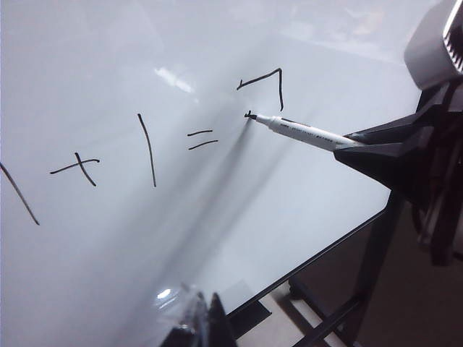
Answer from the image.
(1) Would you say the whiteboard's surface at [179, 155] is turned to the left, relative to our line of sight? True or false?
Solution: false
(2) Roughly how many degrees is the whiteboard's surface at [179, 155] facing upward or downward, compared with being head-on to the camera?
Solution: down by 29°
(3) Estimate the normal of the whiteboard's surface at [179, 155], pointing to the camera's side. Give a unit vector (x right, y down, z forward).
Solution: x=0.56, y=0.47, z=-0.68
